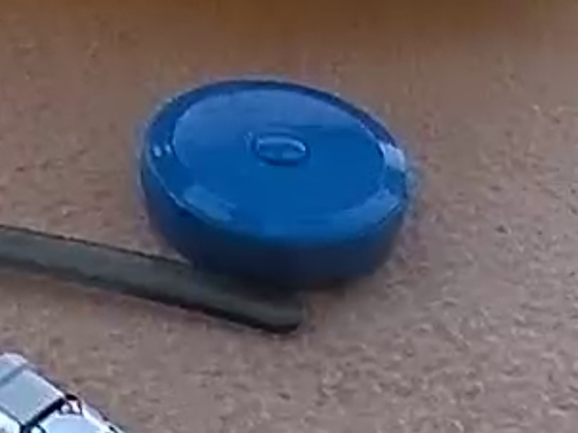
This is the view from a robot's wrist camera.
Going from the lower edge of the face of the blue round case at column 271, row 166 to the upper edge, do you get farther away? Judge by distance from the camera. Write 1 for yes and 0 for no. 1
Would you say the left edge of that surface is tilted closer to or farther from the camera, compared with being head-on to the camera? closer to the camera
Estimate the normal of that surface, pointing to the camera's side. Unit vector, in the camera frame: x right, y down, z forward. (0.14, -0.73, -0.67)
